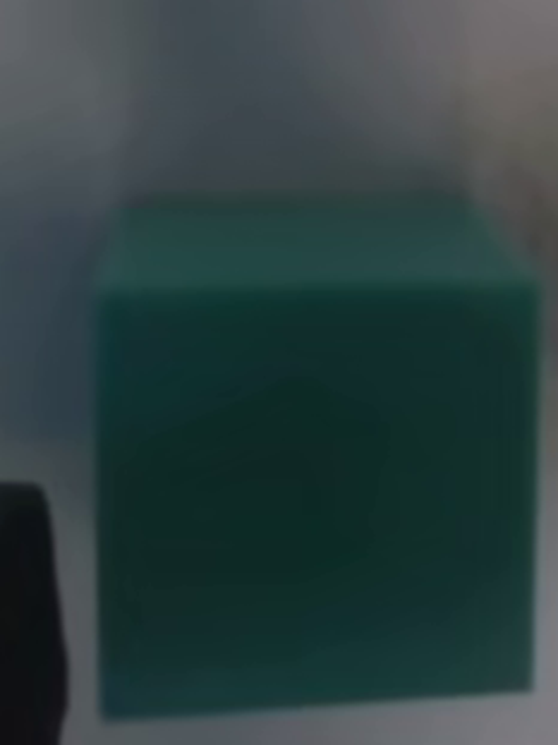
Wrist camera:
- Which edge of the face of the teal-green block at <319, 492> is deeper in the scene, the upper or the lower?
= Lower
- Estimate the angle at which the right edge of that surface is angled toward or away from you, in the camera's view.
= Away by 6°
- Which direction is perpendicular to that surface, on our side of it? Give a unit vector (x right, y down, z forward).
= (0.07, 0.21, -0.97)
